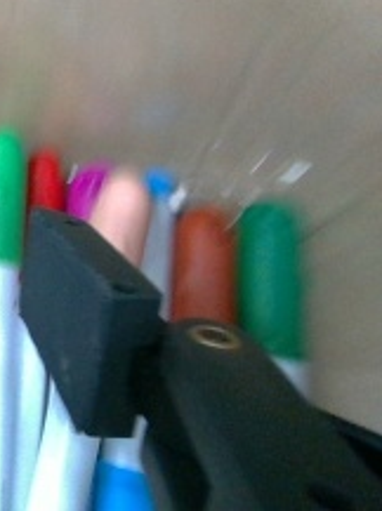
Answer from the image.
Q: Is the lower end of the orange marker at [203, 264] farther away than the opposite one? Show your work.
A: Ends: lower [204, 321]; upper [203, 208]
Axis, upper to lower (right, down, forward): (-0.01, 0.96, -0.26)
Result: no
